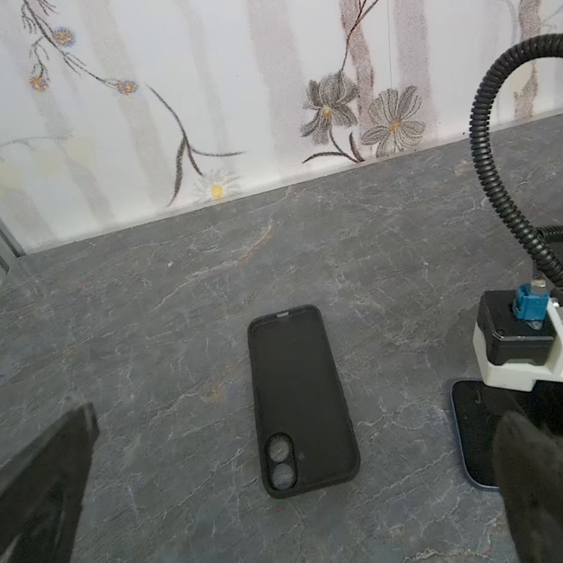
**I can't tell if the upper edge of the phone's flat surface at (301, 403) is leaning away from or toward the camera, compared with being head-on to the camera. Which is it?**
Away.

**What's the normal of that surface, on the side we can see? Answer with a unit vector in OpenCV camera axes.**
x=-0.18, y=-0.66, z=-0.73

